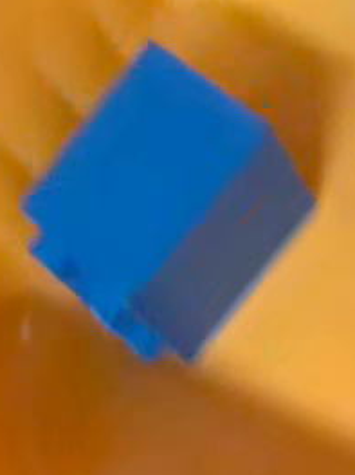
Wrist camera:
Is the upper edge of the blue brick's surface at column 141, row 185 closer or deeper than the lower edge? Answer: Deeper.
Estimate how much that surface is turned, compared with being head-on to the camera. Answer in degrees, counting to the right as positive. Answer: -24
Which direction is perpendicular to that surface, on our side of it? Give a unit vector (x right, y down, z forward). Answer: (-0.35, -0.39, -0.85)
